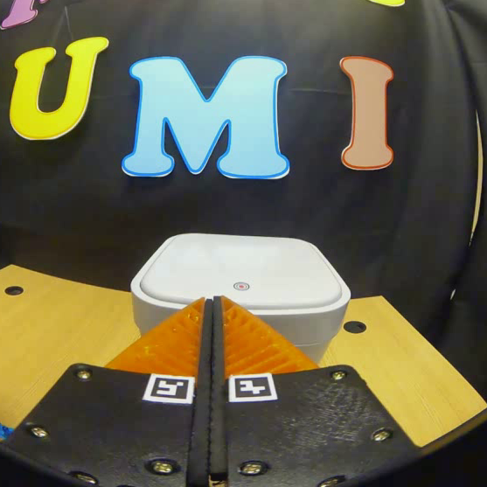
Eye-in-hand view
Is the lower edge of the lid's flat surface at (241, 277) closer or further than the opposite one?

closer

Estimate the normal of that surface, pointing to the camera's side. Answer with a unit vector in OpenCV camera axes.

x=0.05, y=-0.91, z=-0.41

